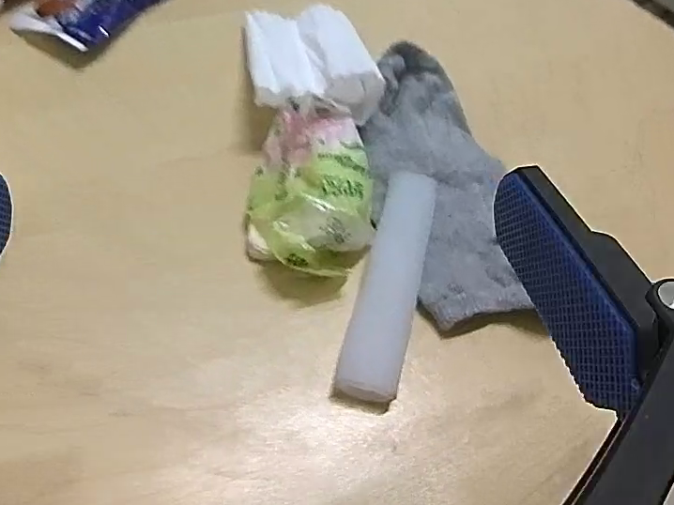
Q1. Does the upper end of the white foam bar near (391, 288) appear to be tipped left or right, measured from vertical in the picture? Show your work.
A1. Ends: upper (414, 173); lower (361, 400)
Result: right

